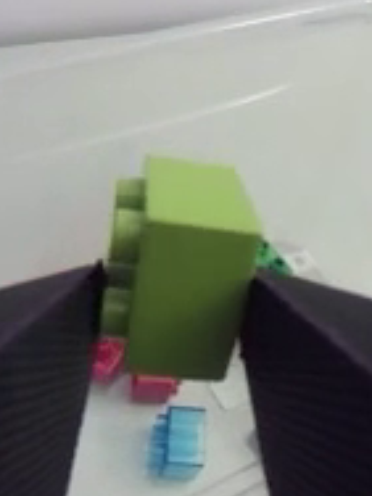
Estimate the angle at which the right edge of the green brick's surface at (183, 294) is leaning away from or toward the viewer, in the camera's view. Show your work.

Normal (right, down, forward): [0.09, 0.42, -0.90]
Result: Away by 6°.

